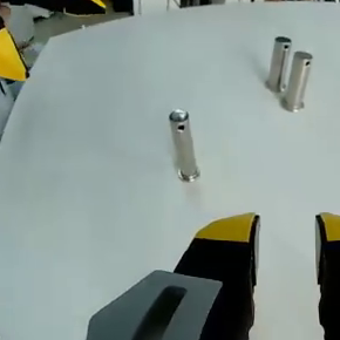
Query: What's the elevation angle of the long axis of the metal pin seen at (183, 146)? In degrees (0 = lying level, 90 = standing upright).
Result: 89 degrees
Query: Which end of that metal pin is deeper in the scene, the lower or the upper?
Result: the lower end
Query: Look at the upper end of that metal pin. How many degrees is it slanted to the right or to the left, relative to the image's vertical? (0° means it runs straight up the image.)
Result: to the left by 9 degrees
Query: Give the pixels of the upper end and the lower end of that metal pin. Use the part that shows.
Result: (178, 110) and (190, 181)
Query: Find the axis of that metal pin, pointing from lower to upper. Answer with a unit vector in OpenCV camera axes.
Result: (-0.16, -0.61, -0.78)
